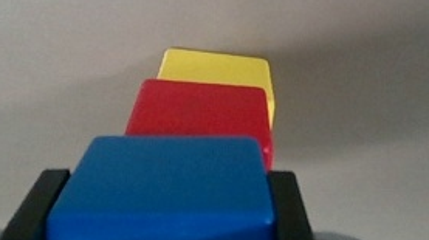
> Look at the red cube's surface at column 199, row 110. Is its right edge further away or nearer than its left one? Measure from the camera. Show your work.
Normal (right, down, forward): x=0.12, y=-0.88, z=-0.47
Result: further away
